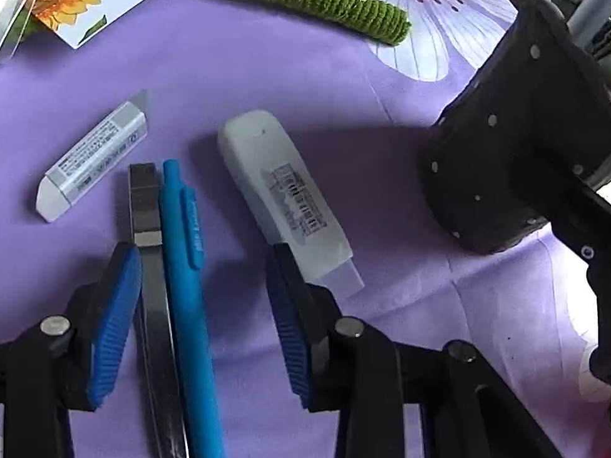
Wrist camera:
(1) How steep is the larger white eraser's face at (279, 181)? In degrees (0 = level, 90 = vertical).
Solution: 10 degrees
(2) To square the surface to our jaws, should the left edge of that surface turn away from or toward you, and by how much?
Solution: turn it 7 degrees toward me
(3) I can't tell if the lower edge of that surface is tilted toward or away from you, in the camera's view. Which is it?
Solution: toward
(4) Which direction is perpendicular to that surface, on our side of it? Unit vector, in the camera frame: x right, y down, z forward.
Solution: [0.12, -0.22, -0.97]
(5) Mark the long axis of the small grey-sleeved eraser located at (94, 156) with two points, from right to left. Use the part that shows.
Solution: (152, 101) and (37, 213)
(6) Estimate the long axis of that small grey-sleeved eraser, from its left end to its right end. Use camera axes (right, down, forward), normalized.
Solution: [0.53, -0.75, 0.39]
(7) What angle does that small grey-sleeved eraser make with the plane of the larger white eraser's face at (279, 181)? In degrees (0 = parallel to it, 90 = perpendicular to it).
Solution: 8 degrees
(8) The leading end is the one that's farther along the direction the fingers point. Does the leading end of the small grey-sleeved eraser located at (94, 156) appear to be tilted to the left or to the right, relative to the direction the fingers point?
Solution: right
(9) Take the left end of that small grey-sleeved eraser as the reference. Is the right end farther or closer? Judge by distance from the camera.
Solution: farther
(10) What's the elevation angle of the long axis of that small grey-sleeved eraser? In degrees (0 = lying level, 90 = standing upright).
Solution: 1 degree
